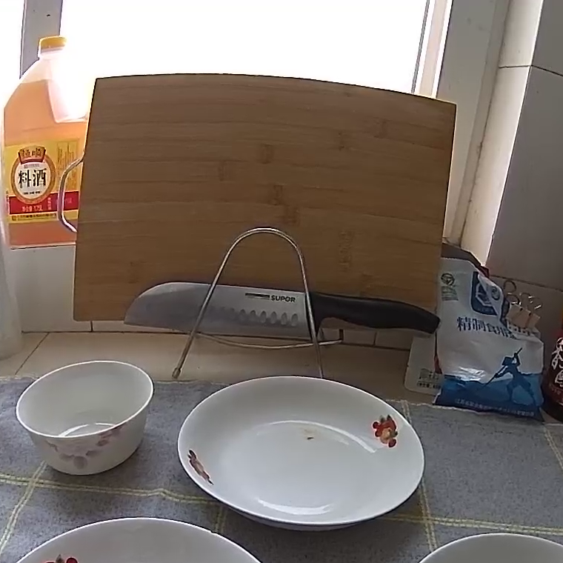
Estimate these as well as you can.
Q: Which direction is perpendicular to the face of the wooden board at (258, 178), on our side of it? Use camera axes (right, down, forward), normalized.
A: [0.05, 0.02, -1.00]
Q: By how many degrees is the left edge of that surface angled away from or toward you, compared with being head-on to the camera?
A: 0°
